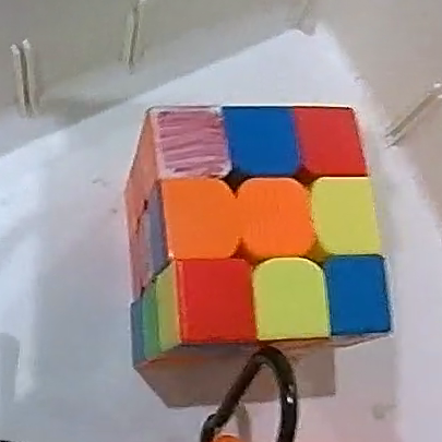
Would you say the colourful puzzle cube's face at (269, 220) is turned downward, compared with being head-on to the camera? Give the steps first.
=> Normal (right, down, forward): [0.28, -0.28, -0.92]
Result: nope
